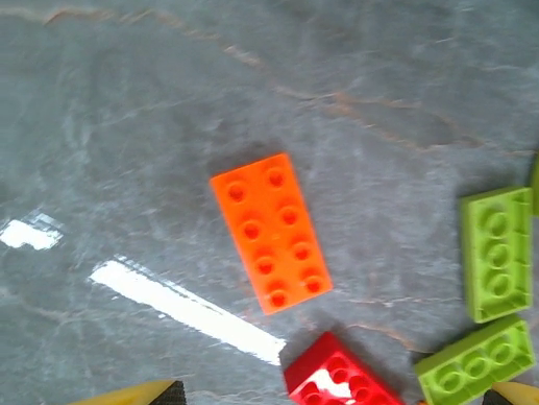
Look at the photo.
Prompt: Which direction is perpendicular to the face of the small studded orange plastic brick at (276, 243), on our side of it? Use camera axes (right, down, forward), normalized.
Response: x=0.17, y=0.16, z=-0.97

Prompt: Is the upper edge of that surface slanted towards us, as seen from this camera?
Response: Yes.

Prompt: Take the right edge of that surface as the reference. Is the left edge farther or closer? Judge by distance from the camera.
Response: Closer.

